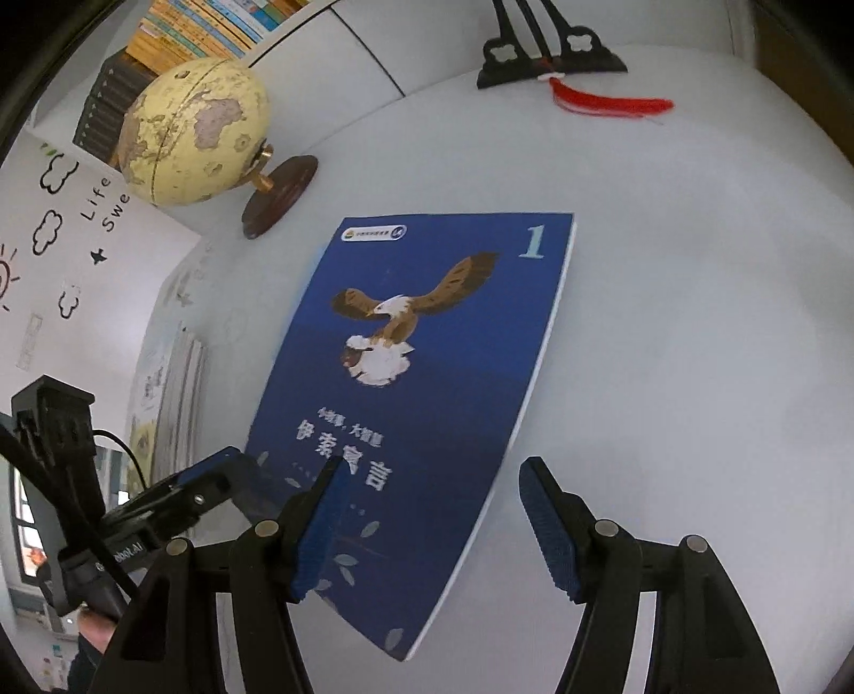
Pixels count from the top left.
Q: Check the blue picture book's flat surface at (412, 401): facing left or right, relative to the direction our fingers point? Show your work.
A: Normal (right, down, forward): (-0.47, -0.36, -0.81)
Fingers: (0.01, -0.17, 0.99)
Result: Left.
